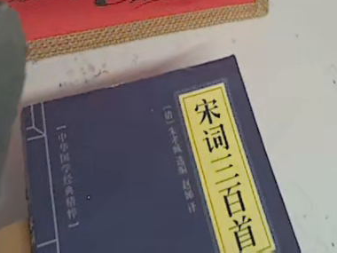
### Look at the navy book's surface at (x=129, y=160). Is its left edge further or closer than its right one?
closer

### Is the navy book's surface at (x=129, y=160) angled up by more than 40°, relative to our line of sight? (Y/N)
N

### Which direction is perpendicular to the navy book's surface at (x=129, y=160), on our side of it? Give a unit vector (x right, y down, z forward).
(0.34, -0.49, -0.80)

